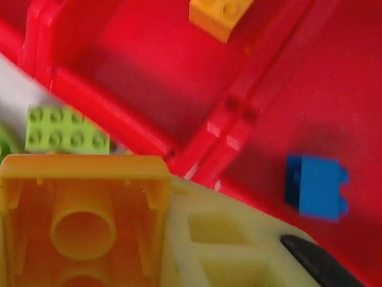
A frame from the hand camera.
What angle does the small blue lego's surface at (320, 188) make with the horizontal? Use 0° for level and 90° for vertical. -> 2 deg
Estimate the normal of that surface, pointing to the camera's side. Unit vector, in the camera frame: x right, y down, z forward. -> x=0.02, y=0.00, z=-1.00
